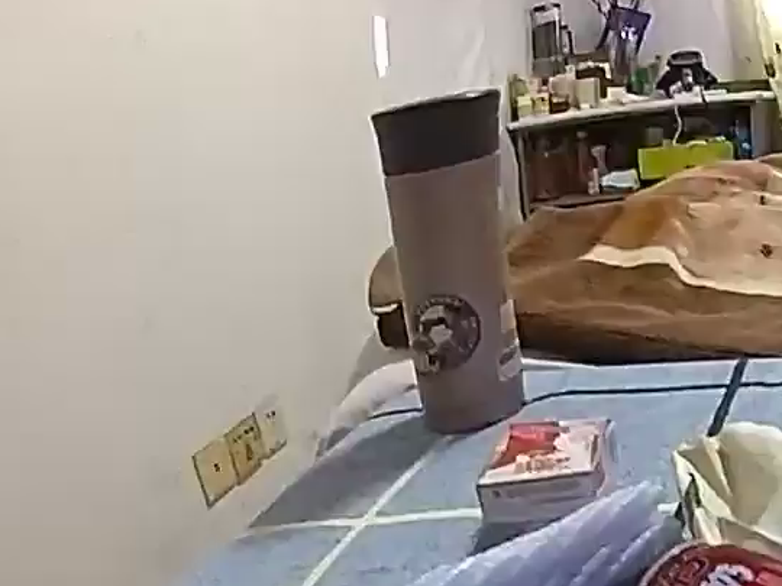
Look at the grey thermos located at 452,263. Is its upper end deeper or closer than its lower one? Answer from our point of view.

closer

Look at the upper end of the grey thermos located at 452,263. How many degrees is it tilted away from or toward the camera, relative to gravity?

1° toward the camera

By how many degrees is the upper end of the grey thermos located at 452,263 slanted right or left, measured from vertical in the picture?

7° left

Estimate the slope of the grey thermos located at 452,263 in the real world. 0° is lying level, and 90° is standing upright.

88°

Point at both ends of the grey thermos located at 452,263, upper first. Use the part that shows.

438,96 and 477,430

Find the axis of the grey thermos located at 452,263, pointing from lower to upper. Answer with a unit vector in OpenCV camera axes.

[-0.19, -0.97, -0.17]

